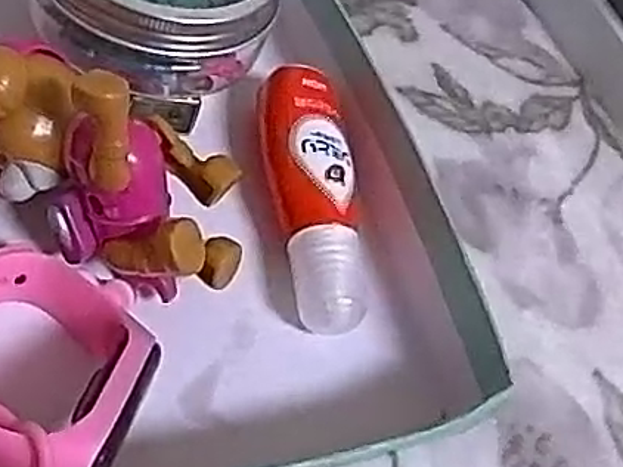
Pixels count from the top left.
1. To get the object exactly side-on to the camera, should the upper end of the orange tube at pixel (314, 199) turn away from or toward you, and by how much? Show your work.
Ends: upper (288, 64); lower (332, 334)
Axis, lower to upper (right, down, forward): [-0.13, -0.89, 0.43]
Result: turn it toward me by 28°
